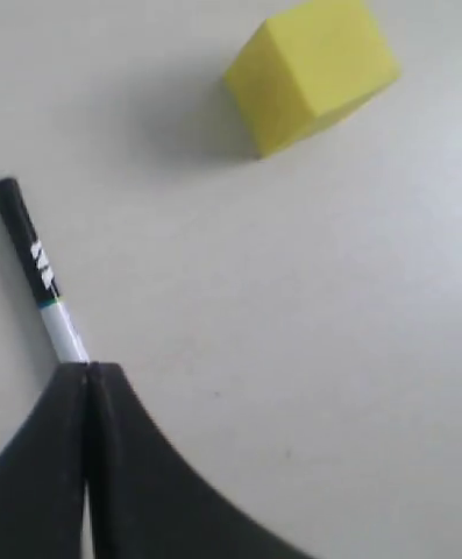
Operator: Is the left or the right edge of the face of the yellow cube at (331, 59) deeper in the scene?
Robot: Right.
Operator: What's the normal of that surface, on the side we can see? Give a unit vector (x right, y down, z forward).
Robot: [0.32, -0.05, -0.95]
